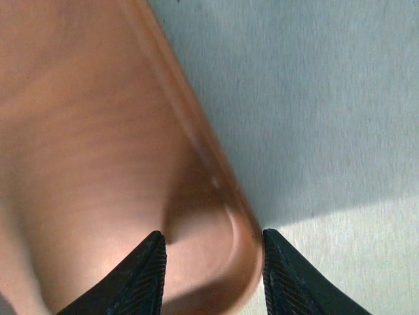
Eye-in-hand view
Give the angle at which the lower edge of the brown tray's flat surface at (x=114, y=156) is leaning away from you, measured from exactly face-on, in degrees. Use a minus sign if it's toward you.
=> 16
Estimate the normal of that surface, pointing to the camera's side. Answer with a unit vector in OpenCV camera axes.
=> [-0.01, 0.26, -0.97]
